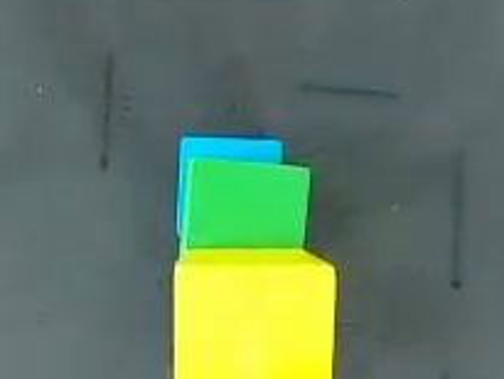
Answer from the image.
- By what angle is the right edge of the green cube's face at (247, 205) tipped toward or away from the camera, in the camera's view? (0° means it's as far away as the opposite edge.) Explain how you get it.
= Normal (right, down, forward): [0.11, 0.00, -0.99]
Result: Away by 6°.
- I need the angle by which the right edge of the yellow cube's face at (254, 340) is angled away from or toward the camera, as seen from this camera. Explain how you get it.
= Normal (right, down, forward): [0.07, 0.02, -1.00]
Result: Away by 5°.
